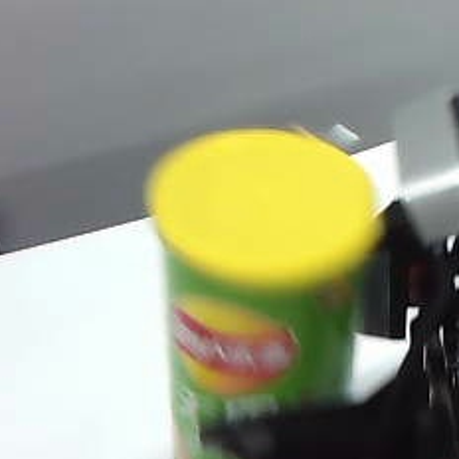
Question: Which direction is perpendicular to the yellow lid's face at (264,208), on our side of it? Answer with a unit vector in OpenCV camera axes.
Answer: x=0.02, y=-0.66, z=-0.75

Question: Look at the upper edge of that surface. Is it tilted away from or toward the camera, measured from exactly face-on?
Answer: Away

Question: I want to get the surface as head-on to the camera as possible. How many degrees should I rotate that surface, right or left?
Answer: Turn it 3° left

